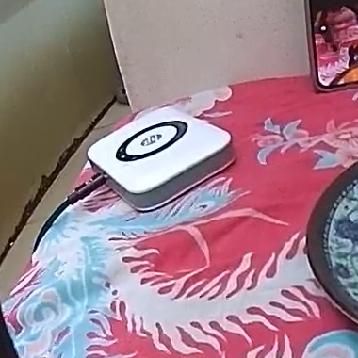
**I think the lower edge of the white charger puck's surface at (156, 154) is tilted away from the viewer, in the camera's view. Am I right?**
No

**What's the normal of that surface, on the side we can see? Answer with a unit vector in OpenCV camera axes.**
x=-0.32, y=-0.82, z=-0.48

